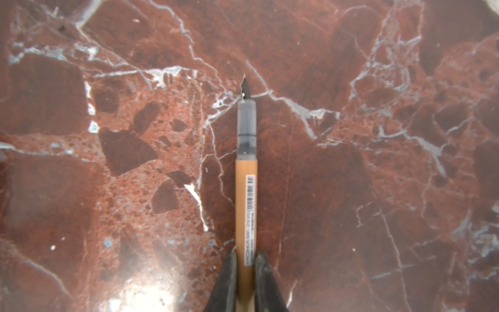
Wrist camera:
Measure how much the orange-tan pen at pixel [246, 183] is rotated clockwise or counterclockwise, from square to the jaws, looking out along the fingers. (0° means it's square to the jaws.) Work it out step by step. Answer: Ends: upper [246, 76]; lower [245, 311]
Axis, lower to upper (right, down, forward): (0.00, -0.99, 0.12)
Fingers: (-0.04, -0.44, 0.89)
Result: 1 degree clockwise
